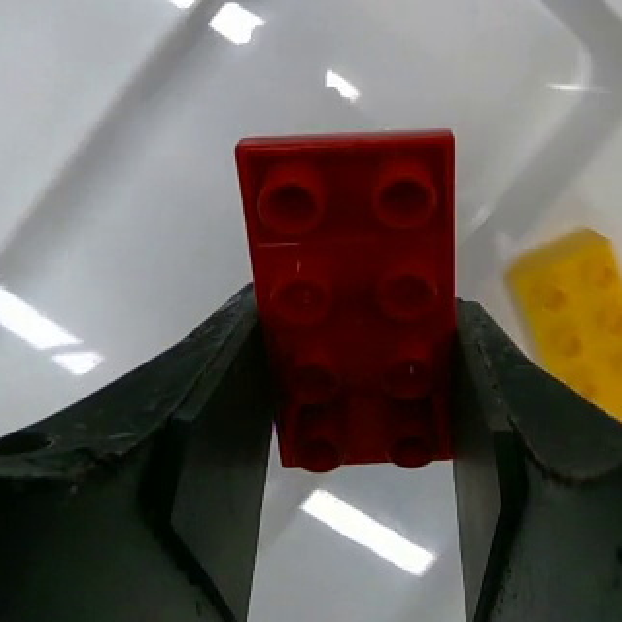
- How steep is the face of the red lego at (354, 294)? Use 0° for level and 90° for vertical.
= 12 degrees
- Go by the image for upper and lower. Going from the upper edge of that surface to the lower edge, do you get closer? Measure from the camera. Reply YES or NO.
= NO
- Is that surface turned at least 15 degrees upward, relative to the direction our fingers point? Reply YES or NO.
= YES
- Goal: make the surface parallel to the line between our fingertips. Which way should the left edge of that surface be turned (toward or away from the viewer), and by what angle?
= Turn it 4 degrees away from the viewer
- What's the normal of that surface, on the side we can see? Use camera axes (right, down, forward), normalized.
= (-0.04, 0.46, -0.89)
